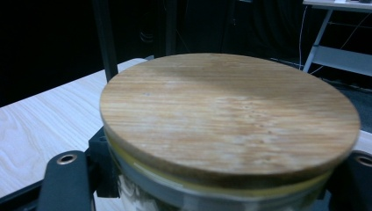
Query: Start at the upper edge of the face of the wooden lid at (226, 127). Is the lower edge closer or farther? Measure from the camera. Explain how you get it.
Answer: Normal (right, down, forward): x=0.02, y=-0.83, z=-0.56
Result: Closer
